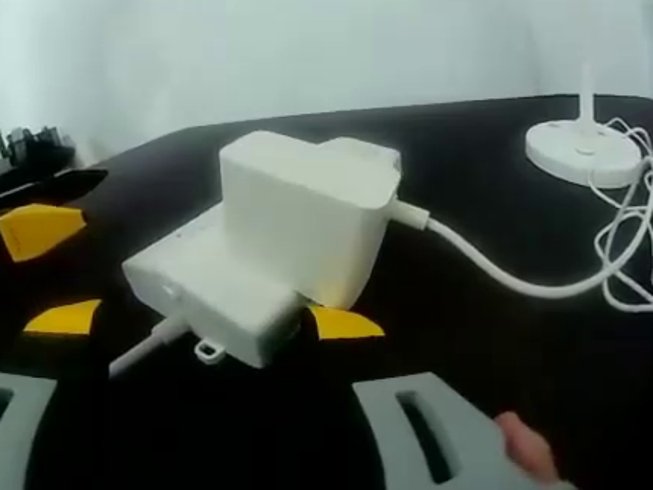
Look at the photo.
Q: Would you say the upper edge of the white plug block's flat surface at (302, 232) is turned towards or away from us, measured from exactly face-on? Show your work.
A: Normal (right, down, forward): [-0.38, 0.56, -0.74]
Result: towards
